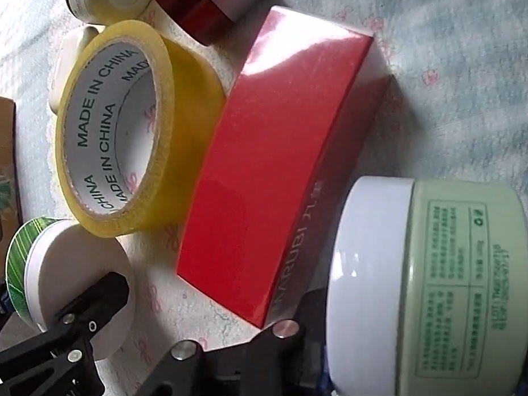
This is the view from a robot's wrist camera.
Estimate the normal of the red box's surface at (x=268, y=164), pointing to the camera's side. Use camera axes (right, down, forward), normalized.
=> (-0.46, 0.04, -0.89)
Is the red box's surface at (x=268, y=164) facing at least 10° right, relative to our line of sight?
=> no
